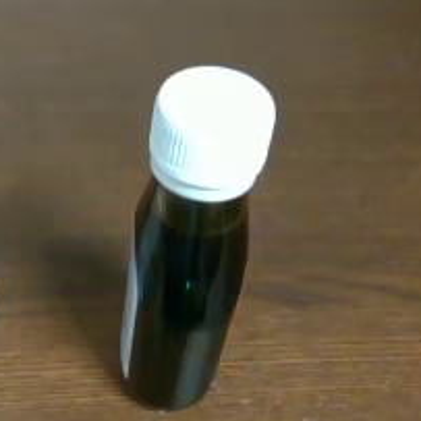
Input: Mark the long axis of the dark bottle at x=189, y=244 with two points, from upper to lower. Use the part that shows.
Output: x=223, y=68 and x=157, y=408
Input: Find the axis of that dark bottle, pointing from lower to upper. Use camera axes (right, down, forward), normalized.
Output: x=0.17, y=-0.83, z=-0.53
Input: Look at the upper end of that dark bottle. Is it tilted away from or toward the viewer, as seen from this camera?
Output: Toward the viewer
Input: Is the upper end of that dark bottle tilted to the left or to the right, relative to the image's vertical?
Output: To the right
